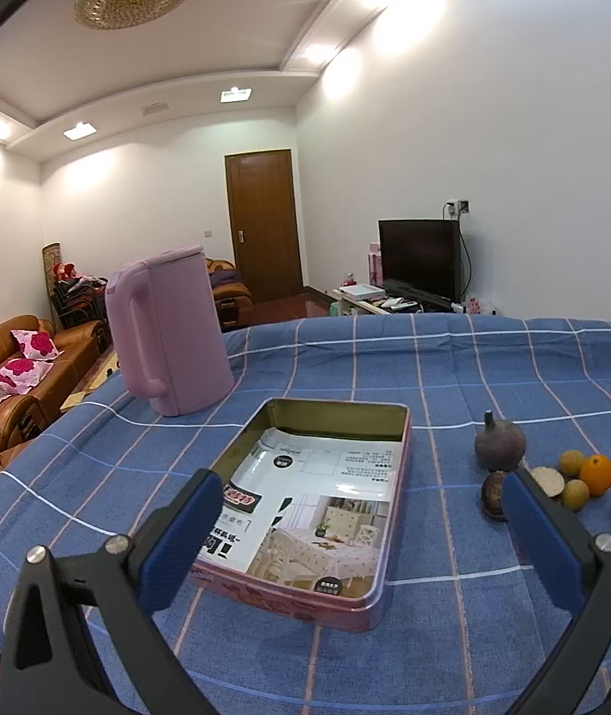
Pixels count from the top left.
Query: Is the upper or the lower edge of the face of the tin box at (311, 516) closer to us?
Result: Lower.
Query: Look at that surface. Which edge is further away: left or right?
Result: Left.
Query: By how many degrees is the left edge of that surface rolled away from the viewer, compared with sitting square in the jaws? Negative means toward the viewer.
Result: 4
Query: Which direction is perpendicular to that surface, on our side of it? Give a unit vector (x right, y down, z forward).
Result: [-0.13, -0.92, -0.38]
